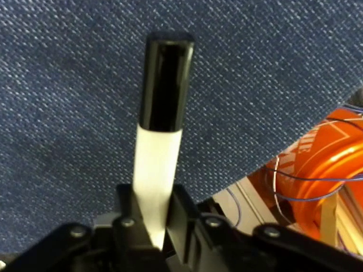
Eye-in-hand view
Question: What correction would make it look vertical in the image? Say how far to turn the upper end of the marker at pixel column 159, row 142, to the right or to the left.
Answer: turn it 5° to the left

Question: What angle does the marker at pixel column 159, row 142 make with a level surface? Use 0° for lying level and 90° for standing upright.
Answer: 5°

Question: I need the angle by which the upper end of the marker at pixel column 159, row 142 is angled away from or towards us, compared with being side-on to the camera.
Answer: 28° towards us

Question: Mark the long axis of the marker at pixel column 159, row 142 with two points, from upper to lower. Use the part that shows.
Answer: column 169, row 32 and column 149, row 246

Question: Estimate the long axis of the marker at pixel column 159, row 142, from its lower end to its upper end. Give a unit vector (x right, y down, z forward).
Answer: (0.10, -0.91, -0.40)

